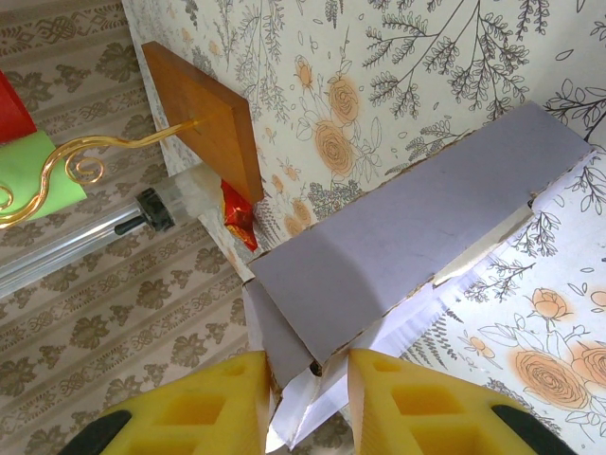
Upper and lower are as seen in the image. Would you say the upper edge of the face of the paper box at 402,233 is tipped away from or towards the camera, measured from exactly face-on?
Away from the camera

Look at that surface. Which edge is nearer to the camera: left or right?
The left edge

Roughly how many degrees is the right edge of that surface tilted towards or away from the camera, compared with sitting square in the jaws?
Away from the camera by 8°

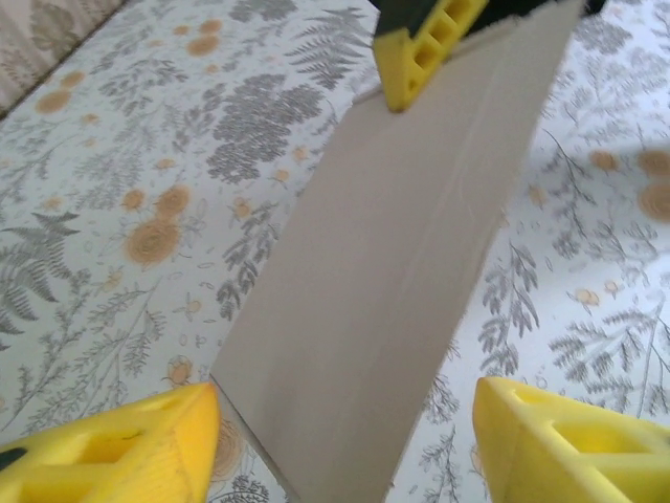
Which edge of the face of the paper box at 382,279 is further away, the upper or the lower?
The upper edge

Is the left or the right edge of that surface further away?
The left edge

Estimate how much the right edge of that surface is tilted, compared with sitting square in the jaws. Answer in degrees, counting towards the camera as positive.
46

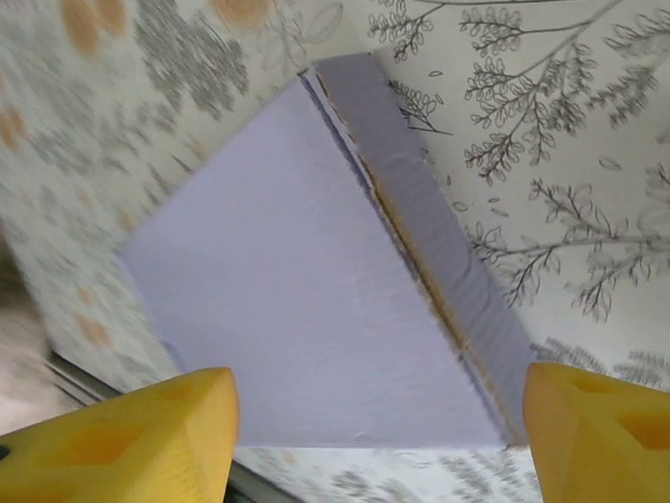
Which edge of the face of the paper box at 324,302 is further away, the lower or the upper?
The lower edge

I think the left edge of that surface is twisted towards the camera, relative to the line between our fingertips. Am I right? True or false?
False

